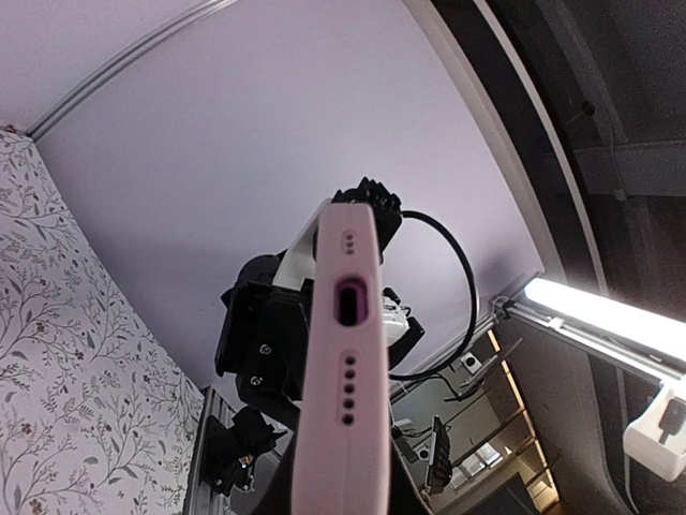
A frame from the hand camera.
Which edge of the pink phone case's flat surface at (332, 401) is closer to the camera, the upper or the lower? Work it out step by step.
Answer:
Normal (right, down, forward): x=0.03, y=-0.64, z=-0.77
Result: Lower
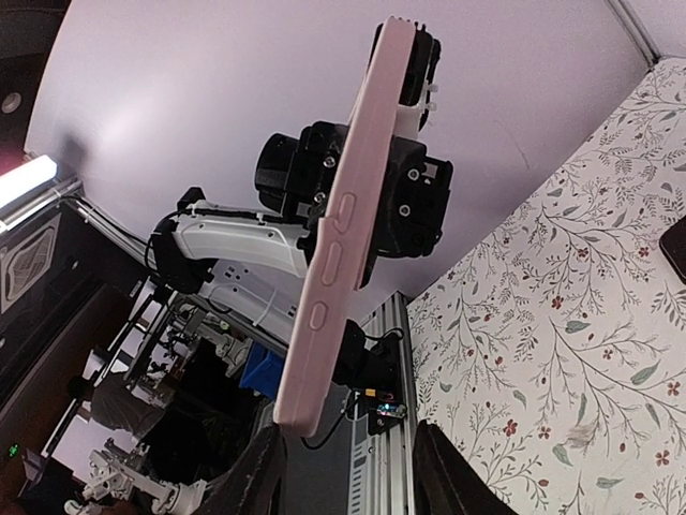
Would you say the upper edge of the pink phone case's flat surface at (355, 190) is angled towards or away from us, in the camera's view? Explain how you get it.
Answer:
Normal (right, down, forward): x=0.18, y=-0.13, z=-0.97
Result: Away
